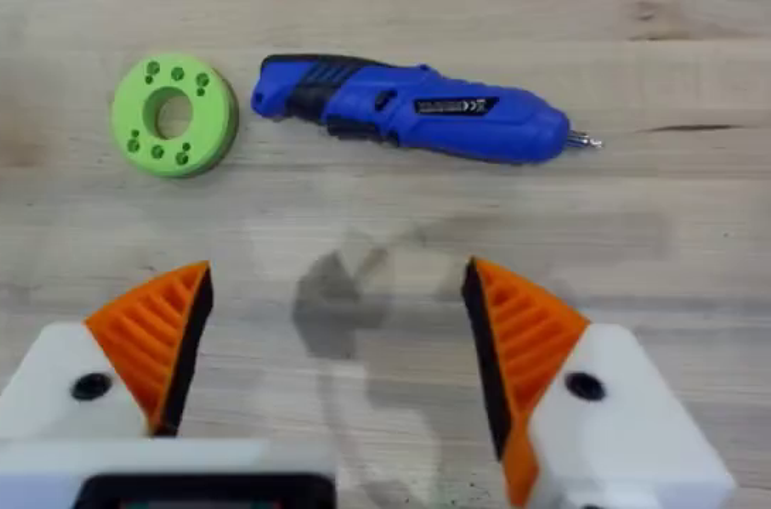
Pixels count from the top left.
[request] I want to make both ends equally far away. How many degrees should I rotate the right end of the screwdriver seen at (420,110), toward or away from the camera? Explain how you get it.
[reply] Ends: right (601,145); left (254,78)
Axis, left to right (right, down, forward): [0.97, 0.24, -0.05]
Result: Turn it away from the camera by 3 degrees.
